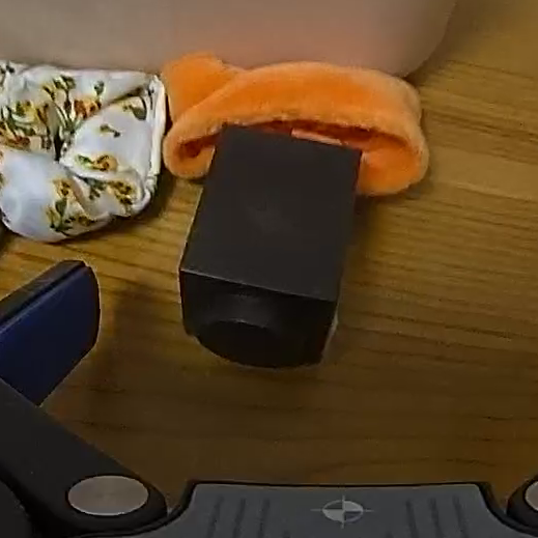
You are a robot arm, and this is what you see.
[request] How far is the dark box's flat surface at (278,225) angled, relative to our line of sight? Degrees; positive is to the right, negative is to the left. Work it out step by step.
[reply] Normal (right, down, forward): x=0.12, y=-0.47, z=-0.88
Result: 9
